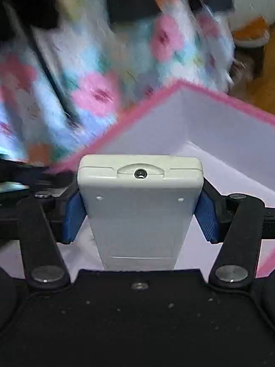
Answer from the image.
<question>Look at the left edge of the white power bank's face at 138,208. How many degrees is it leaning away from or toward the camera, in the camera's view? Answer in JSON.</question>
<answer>{"direction": "away", "degrees": 2}</answer>
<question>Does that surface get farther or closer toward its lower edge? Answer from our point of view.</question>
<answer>Farther</answer>
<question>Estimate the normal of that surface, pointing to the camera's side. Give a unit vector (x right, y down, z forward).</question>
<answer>[-0.02, 0.77, -0.64]</answer>
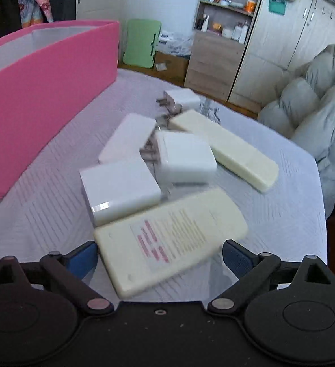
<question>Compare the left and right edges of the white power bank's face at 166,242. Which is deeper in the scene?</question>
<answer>Right</answer>
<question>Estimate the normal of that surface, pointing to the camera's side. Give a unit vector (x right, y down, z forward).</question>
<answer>[0.20, -0.59, -0.78]</answer>
